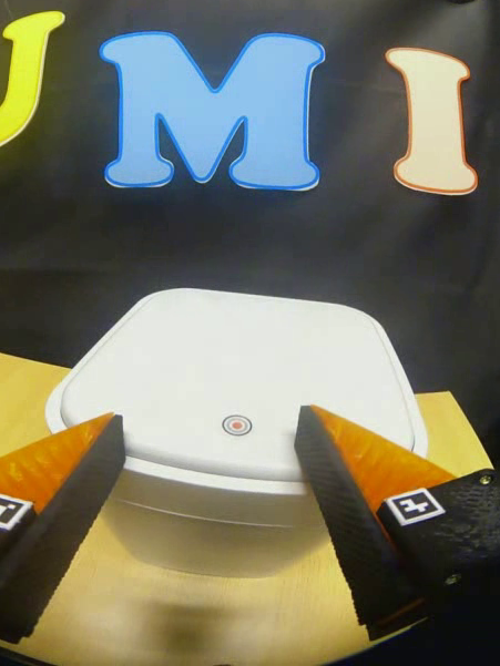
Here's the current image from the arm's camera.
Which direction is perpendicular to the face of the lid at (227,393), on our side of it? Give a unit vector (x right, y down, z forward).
[0.10, -0.83, -0.55]
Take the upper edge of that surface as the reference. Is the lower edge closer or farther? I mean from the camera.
closer
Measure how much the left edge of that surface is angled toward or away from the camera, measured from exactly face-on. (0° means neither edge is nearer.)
6 degrees toward
